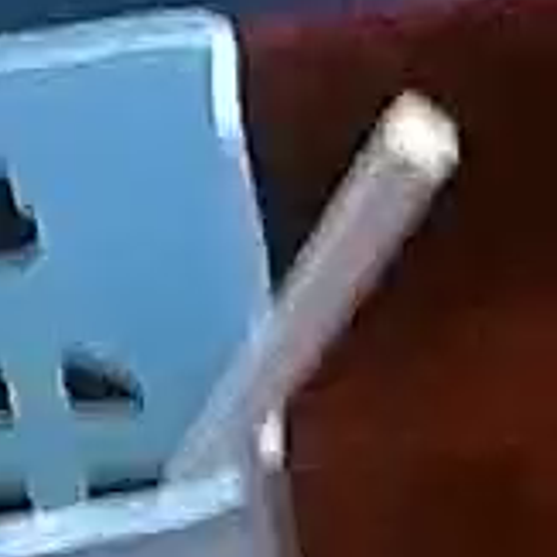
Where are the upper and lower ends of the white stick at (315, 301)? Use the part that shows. (442, 109) and (183, 491)
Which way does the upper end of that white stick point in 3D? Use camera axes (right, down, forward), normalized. (0.37, -0.56, -0.74)
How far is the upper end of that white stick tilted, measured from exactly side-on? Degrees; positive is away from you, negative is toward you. -48
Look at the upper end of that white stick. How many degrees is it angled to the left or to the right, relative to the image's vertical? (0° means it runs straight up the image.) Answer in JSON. {"direction": "right", "degrees": 34}
